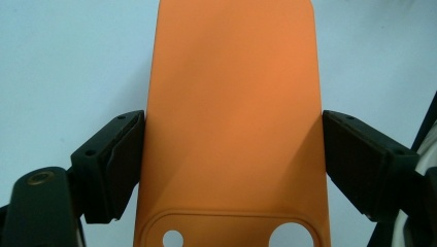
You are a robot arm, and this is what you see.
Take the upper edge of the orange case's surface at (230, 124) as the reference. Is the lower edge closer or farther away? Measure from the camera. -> Closer
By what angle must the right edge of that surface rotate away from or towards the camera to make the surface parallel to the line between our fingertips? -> Turn it 1 deg towards the camera
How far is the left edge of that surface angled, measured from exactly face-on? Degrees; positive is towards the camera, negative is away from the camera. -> 4
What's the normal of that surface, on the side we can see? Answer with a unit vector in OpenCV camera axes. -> [0.02, -0.19, -0.98]
